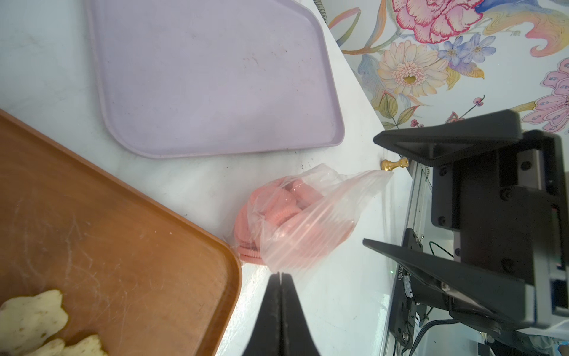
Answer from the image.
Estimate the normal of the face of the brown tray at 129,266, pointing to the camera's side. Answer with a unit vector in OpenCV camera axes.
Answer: x=0.61, y=-0.15, z=-0.77
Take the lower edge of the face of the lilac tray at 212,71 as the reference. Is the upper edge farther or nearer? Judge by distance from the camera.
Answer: farther
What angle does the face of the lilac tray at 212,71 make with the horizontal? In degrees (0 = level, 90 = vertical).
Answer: 0°
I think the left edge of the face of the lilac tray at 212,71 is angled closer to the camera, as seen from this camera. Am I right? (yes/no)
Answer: yes
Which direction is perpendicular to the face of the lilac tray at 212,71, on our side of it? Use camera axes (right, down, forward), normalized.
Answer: x=0.62, y=-0.17, z=-0.77
